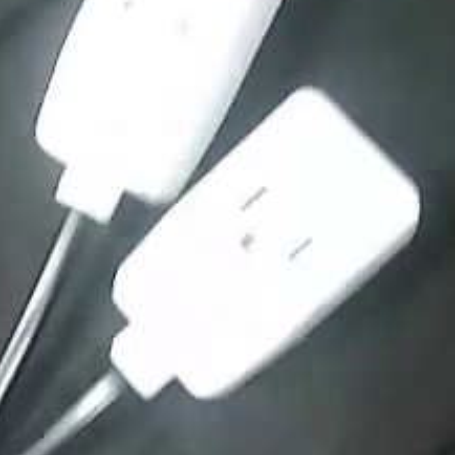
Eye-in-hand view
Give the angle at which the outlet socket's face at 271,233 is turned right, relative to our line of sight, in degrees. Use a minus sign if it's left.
-6
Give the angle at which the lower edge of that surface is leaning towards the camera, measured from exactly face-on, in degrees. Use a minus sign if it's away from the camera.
7
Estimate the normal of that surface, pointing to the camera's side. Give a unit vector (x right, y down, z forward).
x=-0.14, y=-0.12, z=-0.98
